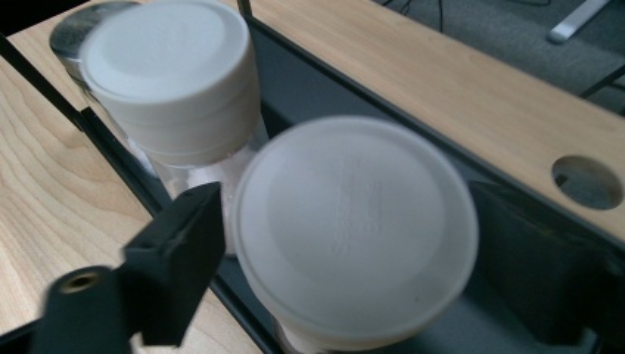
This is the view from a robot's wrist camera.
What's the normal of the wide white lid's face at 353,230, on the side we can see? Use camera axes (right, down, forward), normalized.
[-0.02, -0.50, -0.87]
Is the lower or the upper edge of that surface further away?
Upper
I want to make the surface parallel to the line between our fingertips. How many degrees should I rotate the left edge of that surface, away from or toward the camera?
Turn it 2 degrees toward the camera
